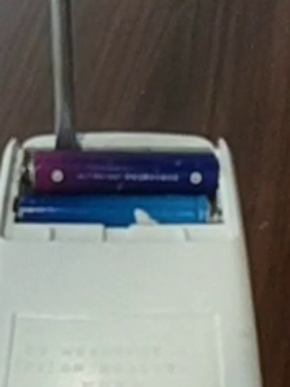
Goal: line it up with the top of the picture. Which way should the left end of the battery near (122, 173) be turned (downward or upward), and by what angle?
Turn it downward by 1 deg.

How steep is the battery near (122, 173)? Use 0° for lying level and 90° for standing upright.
45 deg.

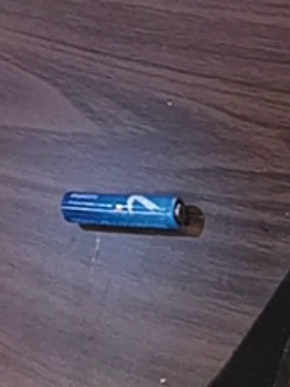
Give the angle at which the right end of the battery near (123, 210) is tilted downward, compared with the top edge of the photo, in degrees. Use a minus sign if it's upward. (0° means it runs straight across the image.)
3

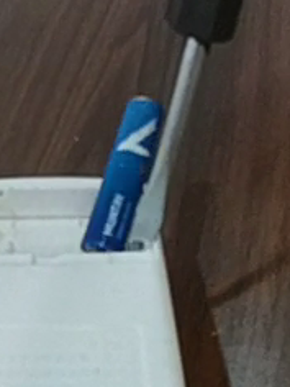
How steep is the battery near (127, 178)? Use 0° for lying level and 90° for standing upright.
2 deg.

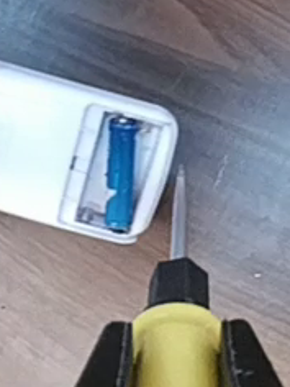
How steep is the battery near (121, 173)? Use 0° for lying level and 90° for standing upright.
24 deg.

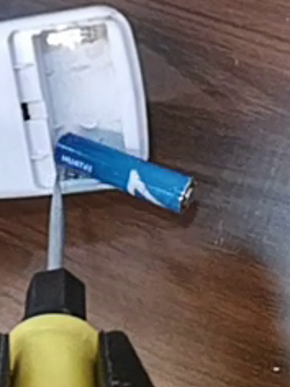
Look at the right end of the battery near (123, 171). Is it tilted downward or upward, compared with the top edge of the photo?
Downward.

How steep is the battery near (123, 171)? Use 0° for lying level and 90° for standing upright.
1 deg.

